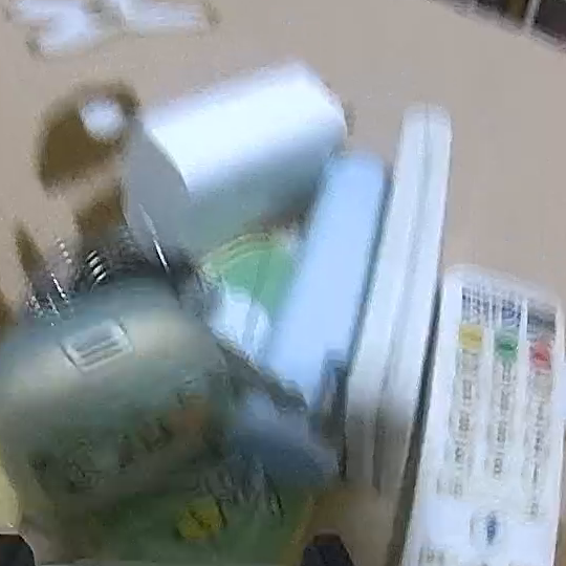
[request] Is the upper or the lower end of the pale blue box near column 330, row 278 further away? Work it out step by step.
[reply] Ends: upper column 364, row 152; lower column 293, row 403
Axis, lower to upper (right, down, forward): (0.26, -0.73, 0.64)
Result: the upper end
